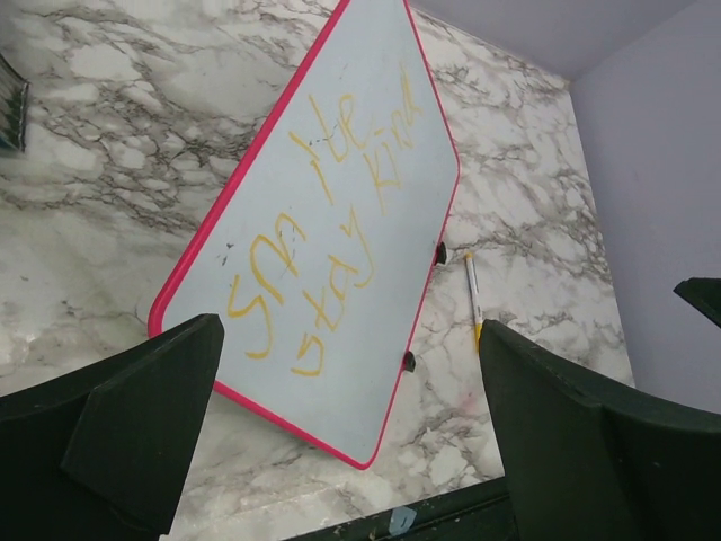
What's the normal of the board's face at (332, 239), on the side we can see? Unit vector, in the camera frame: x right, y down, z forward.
[0.85, 0.04, -0.52]
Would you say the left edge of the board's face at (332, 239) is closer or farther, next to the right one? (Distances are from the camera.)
closer
